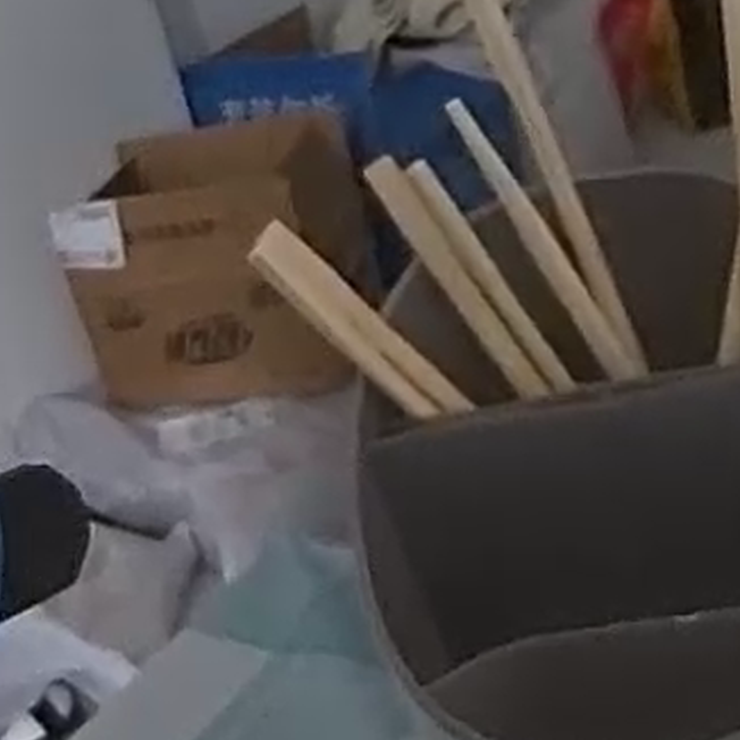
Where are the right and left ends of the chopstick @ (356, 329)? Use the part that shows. (454, 422) and (259, 235)
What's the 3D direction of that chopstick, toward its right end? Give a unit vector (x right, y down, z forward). [0.70, 0.67, 0.25]
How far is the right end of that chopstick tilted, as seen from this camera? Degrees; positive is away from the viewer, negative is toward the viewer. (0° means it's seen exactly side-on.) 13
